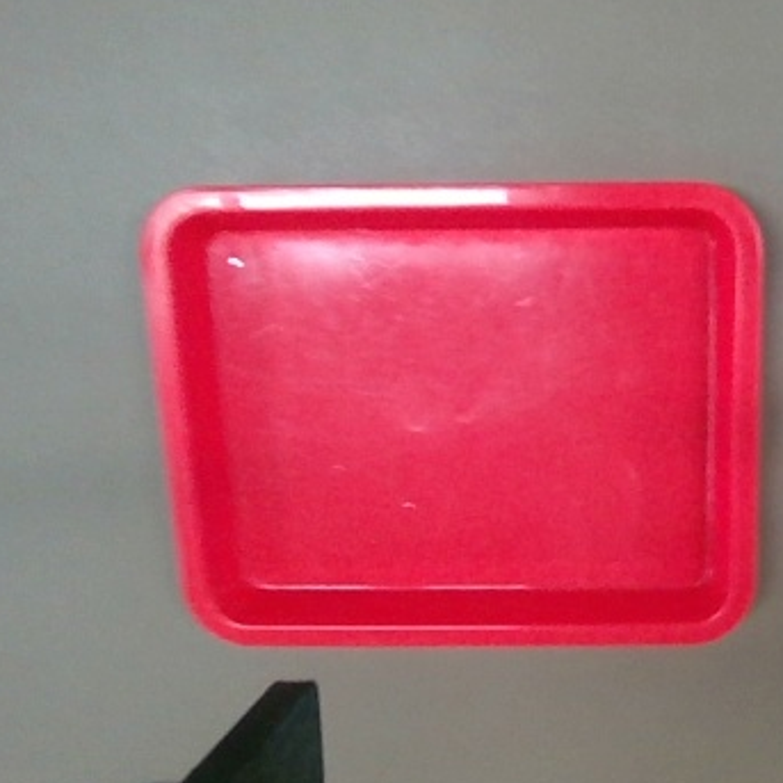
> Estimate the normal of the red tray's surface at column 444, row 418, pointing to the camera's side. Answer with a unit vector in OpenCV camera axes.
[-0.25, 0.20, -0.95]
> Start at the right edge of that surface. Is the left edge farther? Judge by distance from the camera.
yes
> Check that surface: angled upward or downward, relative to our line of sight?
downward
